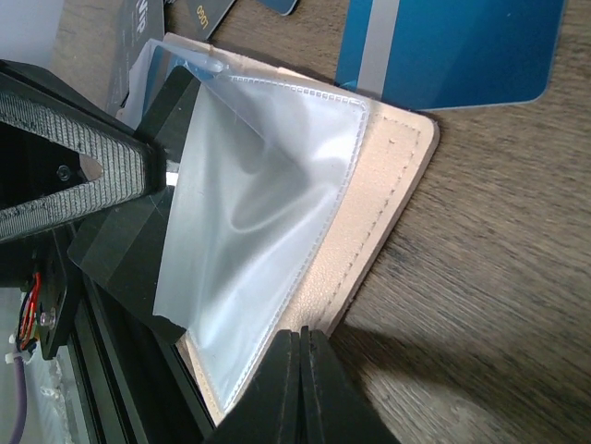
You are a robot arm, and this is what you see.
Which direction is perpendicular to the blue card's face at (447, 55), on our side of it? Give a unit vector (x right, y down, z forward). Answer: (-0.70, -0.11, -0.71)
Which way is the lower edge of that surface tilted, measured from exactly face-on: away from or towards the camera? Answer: Towards the camera
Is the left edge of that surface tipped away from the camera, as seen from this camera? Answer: Yes
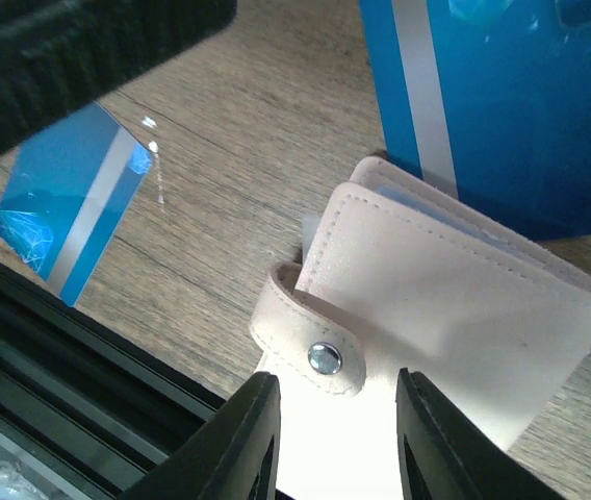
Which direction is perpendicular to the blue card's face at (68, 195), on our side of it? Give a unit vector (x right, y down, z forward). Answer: (-0.40, 0.24, -0.89)
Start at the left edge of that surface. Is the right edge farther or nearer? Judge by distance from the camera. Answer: Nearer
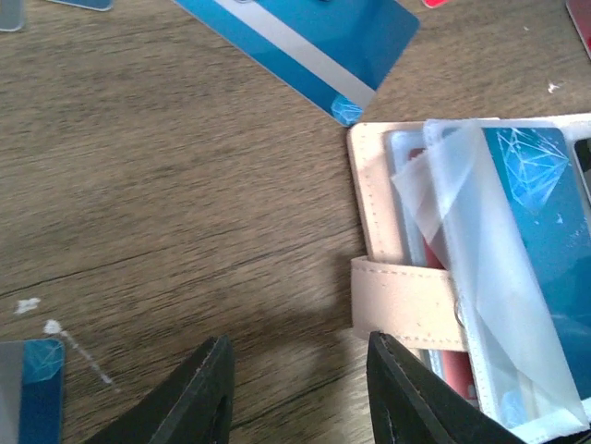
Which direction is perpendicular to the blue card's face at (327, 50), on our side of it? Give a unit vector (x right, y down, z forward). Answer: (0.21, -0.17, -0.96)
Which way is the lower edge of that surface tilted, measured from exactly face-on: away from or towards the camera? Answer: Towards the camera
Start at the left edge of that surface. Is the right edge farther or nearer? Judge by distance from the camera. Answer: Farther
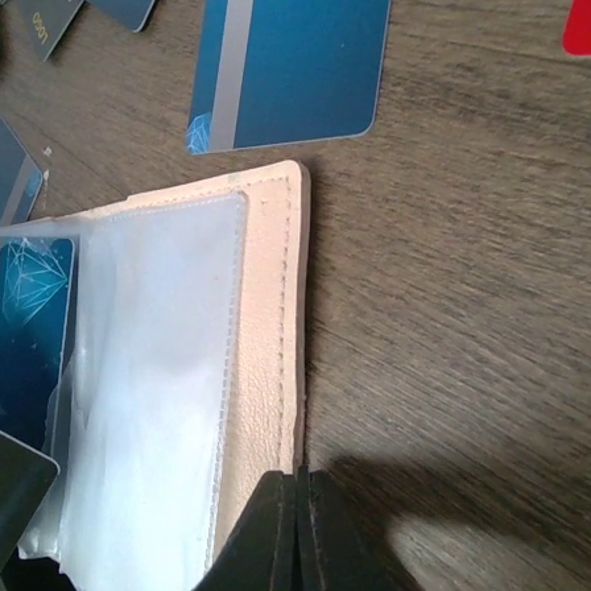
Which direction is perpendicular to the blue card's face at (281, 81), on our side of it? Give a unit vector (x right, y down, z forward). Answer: (-0.61, -0.09, -0.79)
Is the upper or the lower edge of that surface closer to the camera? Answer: The lower edge
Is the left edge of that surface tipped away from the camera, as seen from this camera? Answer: Yes
